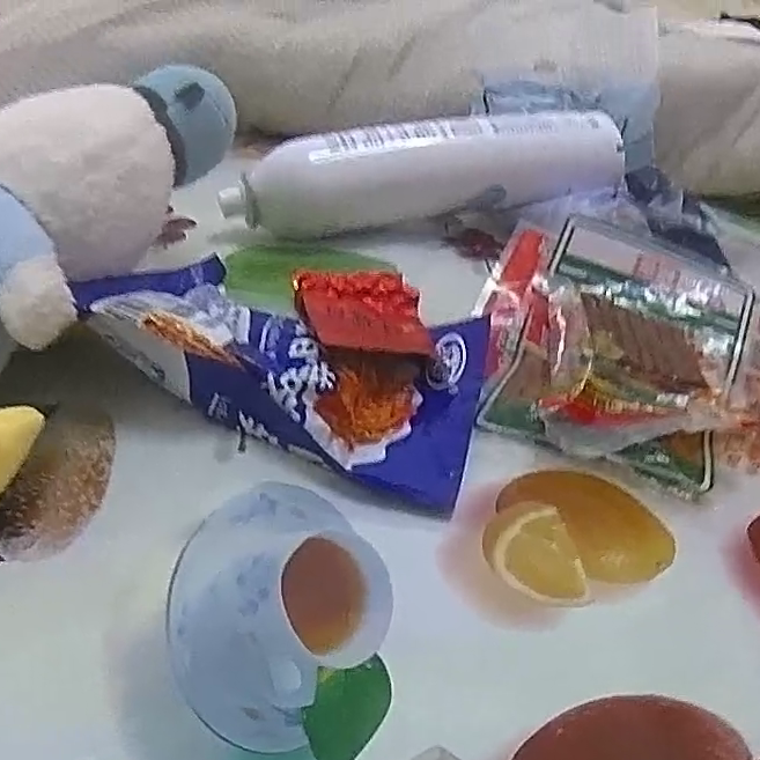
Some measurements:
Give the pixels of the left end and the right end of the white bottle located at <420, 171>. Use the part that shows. <220, 209> and <623, 153>
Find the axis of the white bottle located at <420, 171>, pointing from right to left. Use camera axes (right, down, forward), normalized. [-0.95, 0.22, -0.23]
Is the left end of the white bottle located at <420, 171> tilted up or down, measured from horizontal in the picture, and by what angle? down by 8°
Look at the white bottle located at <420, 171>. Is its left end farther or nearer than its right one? nearer
